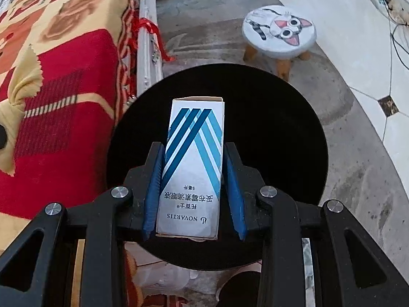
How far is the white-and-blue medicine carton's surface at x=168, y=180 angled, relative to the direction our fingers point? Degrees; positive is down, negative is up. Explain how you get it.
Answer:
Normal (right, down, forward): [-0.05, -0.23, -0.97]
Fingers: [-0.07, -0.50, 0.86]
Result: -44
